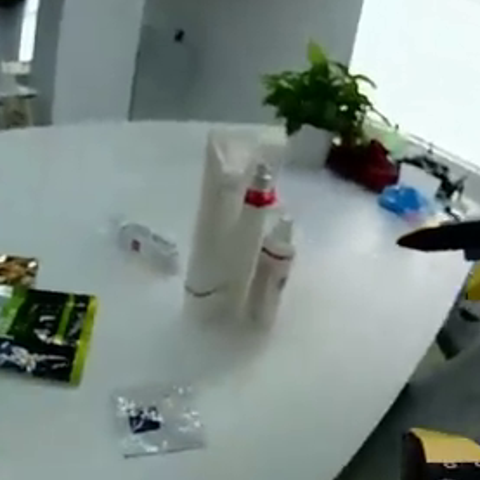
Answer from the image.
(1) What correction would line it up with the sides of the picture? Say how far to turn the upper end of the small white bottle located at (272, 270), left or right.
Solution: Turn it left by 15 deg.
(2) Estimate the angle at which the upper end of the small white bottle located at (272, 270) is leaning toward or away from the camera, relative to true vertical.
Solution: Away by 3 deg.
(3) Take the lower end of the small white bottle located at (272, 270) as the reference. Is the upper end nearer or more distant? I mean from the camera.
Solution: Nearer.
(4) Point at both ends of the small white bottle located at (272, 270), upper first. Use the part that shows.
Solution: (286, 216) and (257, 324)
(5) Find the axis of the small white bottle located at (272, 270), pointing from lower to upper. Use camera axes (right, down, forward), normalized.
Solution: (0.19, -0.90, -0.38)
